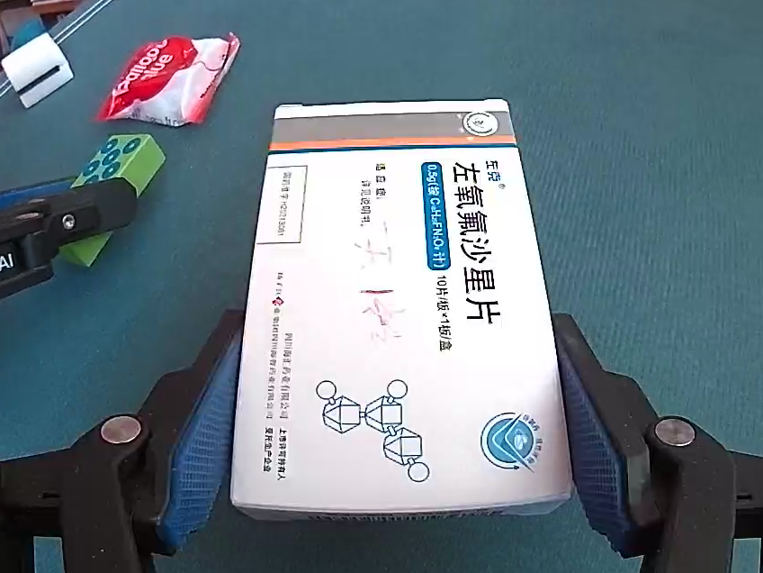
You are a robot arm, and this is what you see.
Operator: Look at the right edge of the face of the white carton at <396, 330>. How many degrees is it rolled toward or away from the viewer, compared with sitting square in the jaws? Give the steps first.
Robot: Normal (right, down, forward): (-0.04, -0.46, -0.89)
Line between the fingertips: (1.00, 0.00, -0.02)
Result: Toward by 1°.
